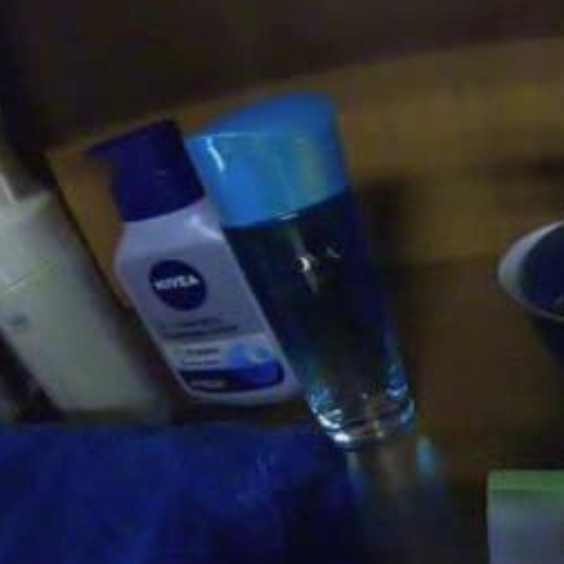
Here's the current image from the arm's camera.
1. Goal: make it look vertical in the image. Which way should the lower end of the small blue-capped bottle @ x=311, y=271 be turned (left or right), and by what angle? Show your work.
Ends: lower x=381, y=440; upper x=252, y=102
Result: Turn it left by 21°.
